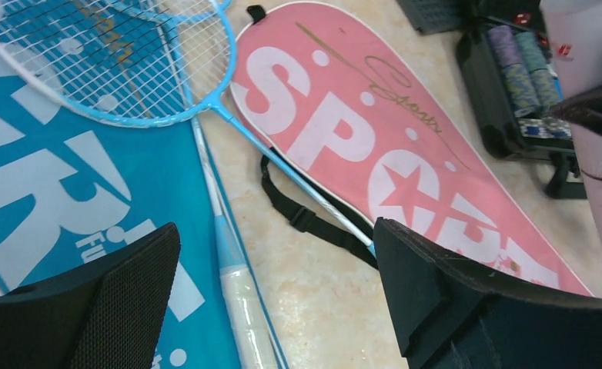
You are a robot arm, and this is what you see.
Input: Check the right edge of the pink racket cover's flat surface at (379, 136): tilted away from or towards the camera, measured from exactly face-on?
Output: away
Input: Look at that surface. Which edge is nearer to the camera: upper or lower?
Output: lower
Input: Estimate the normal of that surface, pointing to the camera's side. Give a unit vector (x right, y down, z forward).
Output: x=0.40, y=-0.31, z=-0.86
